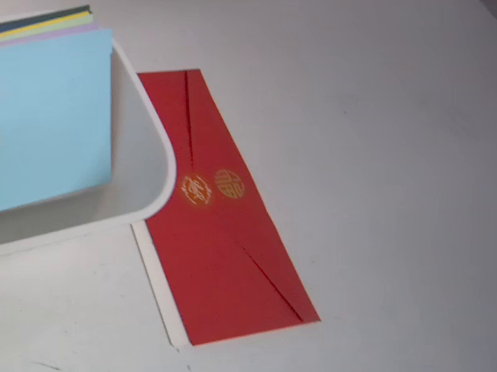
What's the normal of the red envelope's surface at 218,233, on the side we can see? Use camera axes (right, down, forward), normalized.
x=0.65, y=-0.40, z=-0.65
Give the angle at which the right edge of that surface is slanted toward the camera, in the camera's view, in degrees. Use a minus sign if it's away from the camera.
-42
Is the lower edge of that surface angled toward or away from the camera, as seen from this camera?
Toward
